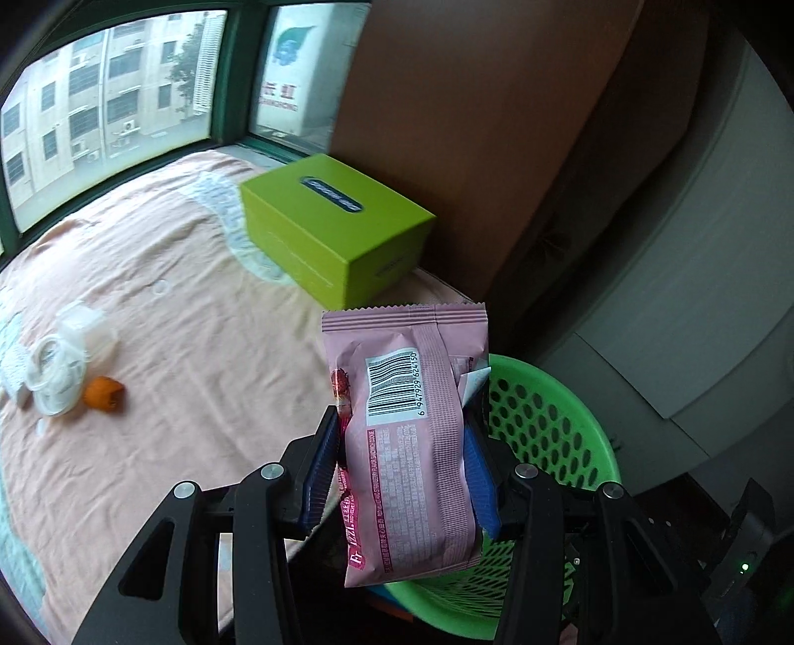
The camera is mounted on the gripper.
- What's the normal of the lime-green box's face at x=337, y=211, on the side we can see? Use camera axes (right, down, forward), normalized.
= [0.19, -0.58, -0.79]
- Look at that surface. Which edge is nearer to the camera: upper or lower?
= Lower.
